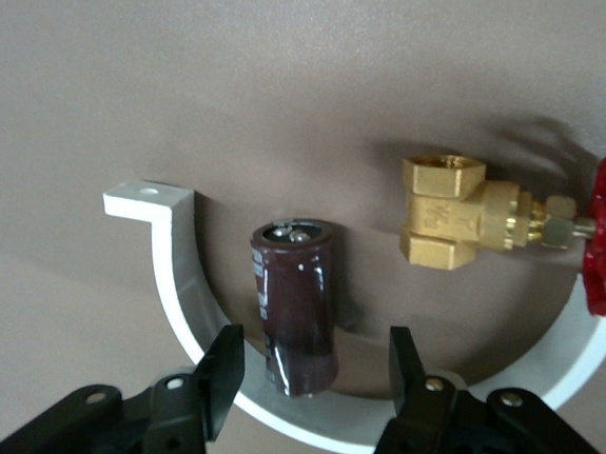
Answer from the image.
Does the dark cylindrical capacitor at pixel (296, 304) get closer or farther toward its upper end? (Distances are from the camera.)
Closer.

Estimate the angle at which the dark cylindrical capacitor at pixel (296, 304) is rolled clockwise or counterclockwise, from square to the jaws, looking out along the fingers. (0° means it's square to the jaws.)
Counterclockwise by 4°.

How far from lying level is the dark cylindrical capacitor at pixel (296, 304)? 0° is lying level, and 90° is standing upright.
3°.

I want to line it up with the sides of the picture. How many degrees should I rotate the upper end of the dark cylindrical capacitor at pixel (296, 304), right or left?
Turn it right by 7°.

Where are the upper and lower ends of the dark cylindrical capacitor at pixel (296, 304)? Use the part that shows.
(286, 220) and (308, 395)

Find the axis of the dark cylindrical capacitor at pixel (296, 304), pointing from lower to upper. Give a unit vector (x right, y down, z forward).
x=-0.11, y=-0.95, z=-0.29

